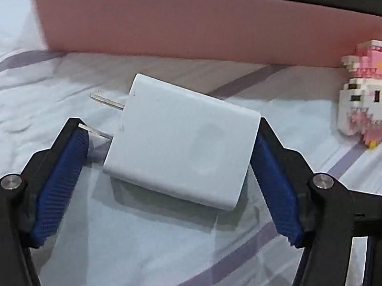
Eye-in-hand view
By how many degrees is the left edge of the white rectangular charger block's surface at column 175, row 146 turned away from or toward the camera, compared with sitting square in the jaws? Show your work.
Normal (right, down, forward): (0.12, 0.05, -0.99)
Line between the fingertips: (0.99, -0.01, 0.10)
Result: 1° toward
